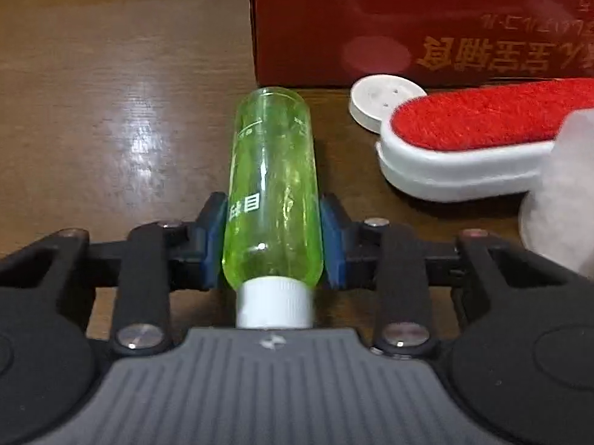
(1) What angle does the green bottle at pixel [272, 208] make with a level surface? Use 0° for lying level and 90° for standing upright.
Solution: 0 degrees.
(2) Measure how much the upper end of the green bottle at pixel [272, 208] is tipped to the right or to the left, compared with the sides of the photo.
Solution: 0 degrees.
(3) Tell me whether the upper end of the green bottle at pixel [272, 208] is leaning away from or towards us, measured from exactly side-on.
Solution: Away from us.
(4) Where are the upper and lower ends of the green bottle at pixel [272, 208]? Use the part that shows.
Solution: [271, 88] and [273, 328]
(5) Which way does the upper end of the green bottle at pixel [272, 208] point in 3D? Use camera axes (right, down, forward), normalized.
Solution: (-0.04, -0.79, 0.62)
